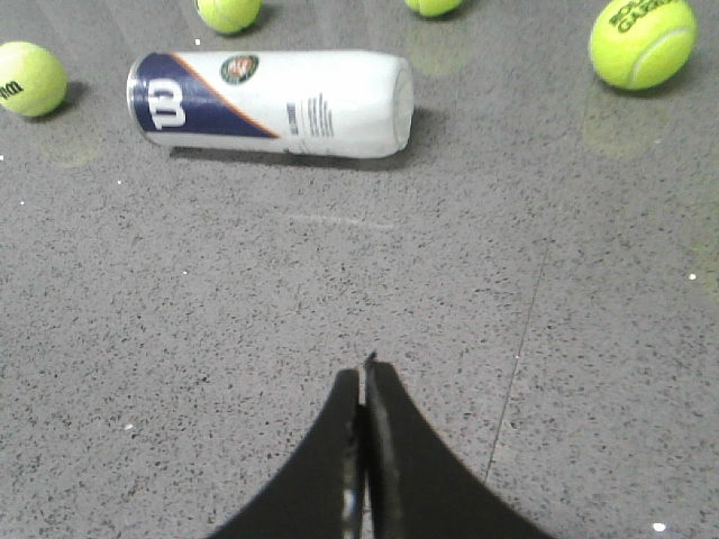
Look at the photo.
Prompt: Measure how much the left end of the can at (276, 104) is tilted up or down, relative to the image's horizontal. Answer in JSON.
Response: {"direction": "up", "degrees": 3}

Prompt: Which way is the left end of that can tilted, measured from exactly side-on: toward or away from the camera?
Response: away

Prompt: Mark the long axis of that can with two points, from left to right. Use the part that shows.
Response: (127, 95) and (412, 111)

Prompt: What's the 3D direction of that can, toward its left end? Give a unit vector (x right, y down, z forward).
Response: x=-0.95, y=-0.13, z=0.30

